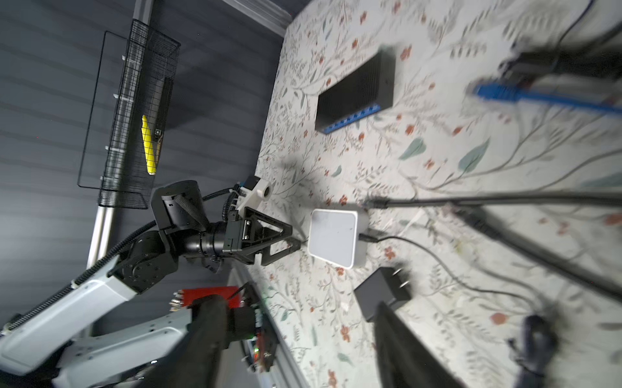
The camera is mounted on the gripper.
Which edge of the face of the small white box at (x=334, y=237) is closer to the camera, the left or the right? Right
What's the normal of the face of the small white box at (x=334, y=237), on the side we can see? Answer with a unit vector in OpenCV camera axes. (-0.82, -0.15, -0.55)
